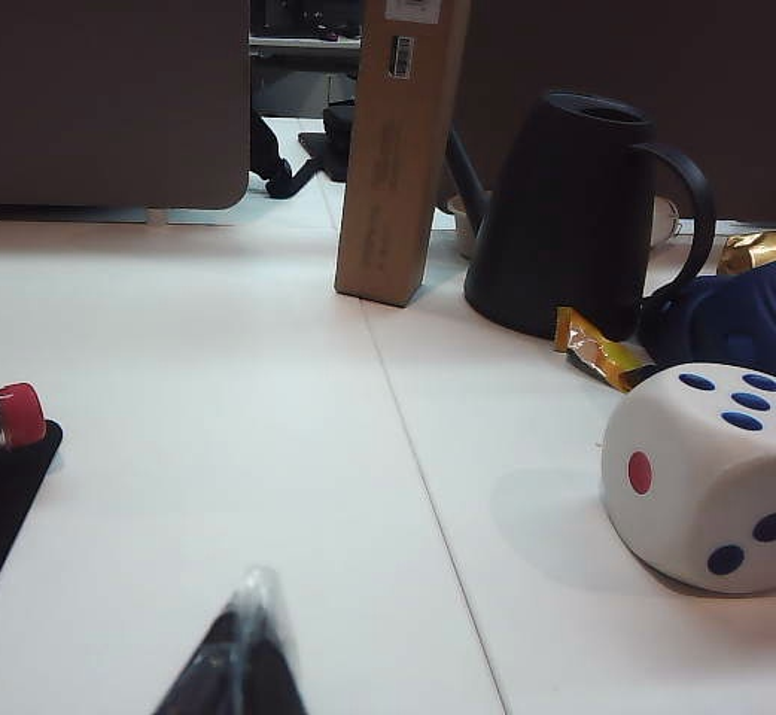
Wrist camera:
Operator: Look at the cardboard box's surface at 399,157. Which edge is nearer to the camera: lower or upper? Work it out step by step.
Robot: Normal (right, down, forward): [-0.28, 0.44, -0.85]
Result: upper
